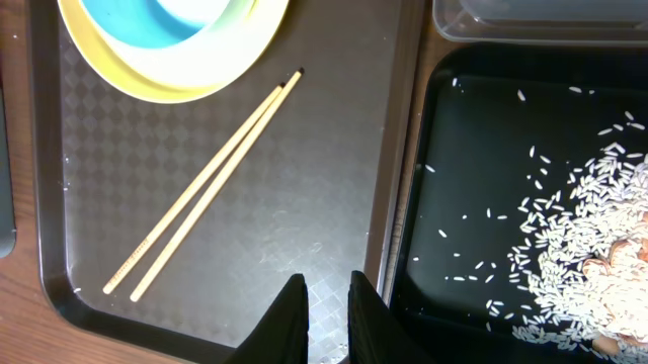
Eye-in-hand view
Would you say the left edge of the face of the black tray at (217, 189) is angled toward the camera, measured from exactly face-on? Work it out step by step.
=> Normal (right, down, forward): [-0.22, 0.15, -0.97]
Result: No.
